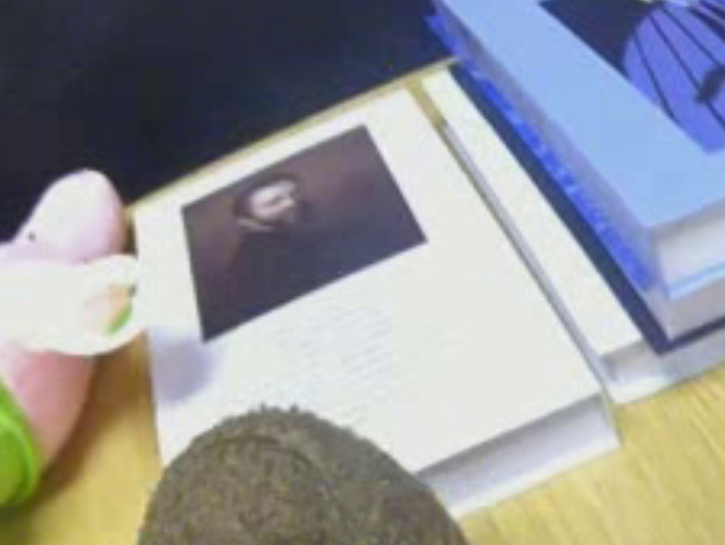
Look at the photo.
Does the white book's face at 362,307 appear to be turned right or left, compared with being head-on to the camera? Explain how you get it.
Normal (right, down, forward): [-0.33, -0.72, -0.61]
Result: left
